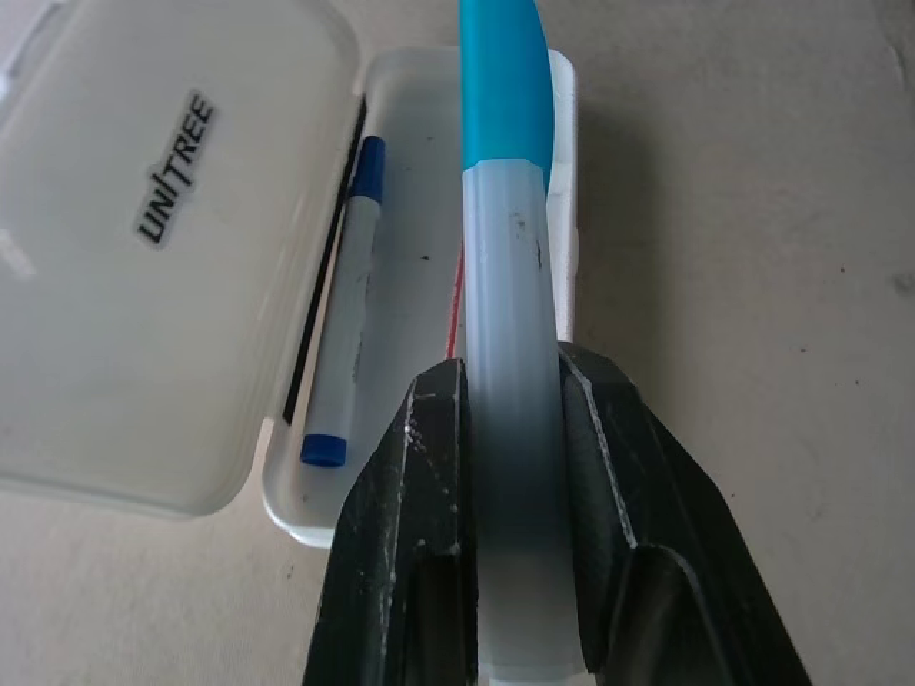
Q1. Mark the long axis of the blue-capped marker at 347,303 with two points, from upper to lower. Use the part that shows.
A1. 374,136 and 321,466

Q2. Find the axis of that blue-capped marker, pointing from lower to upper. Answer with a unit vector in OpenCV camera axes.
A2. [0.07, -0.91, 0.40]

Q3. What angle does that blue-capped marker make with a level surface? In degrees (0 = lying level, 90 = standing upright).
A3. 3 deg

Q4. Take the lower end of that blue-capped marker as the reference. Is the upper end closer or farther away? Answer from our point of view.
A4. Farther away

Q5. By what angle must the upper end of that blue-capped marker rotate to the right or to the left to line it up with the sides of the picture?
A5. Turn it 9 deg left

